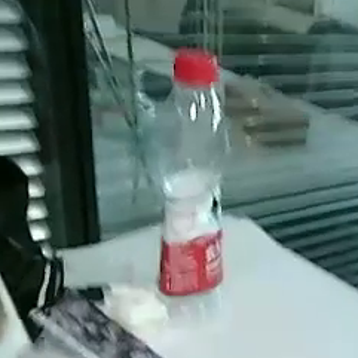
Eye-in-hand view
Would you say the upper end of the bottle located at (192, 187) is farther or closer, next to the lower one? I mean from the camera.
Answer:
closer
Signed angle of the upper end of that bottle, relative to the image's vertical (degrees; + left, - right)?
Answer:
-2
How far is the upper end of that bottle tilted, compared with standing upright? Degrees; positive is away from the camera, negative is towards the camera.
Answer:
11
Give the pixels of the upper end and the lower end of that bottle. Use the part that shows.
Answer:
(197, 50) and (188, 314)
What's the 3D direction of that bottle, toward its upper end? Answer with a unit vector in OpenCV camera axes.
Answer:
[0.06, -0.98, -0.18]
